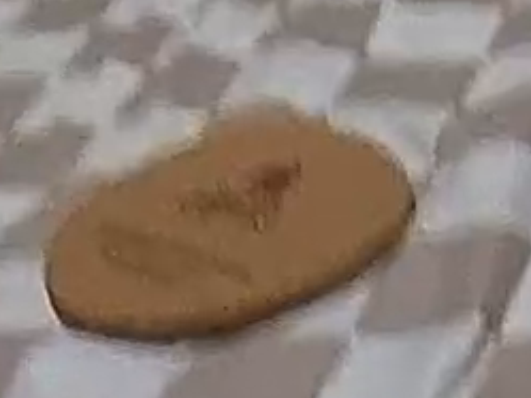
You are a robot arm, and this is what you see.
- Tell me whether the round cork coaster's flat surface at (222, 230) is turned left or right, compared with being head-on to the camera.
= left
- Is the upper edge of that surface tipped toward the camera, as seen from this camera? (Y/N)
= N
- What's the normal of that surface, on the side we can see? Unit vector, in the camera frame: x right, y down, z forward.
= x=-0.27, y=-0.82, z=-0.51
